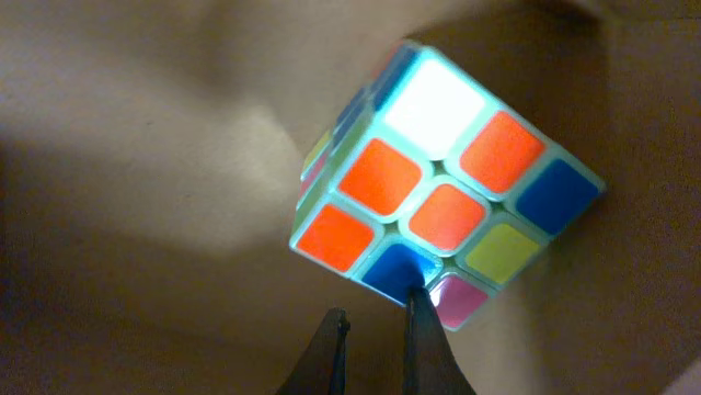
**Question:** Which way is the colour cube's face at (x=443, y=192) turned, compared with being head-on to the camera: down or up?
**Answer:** Down.

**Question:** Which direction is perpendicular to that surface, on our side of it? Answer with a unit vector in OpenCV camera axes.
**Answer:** [-0.01, 0.48, -0.87]

